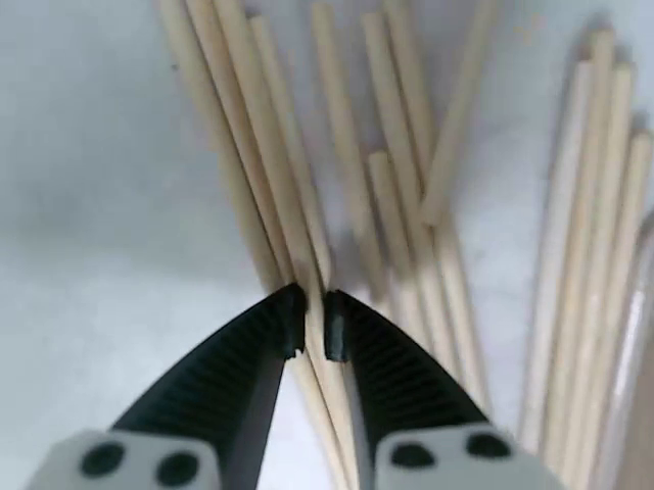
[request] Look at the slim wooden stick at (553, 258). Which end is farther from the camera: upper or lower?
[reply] the lower end
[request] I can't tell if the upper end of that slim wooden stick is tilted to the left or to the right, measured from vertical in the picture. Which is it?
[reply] to the right
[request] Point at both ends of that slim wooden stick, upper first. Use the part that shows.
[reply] (581, 61) and (525, 450)
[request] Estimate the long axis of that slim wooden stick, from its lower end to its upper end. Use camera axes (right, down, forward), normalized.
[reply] (-0.08, -0.89, -0.45)
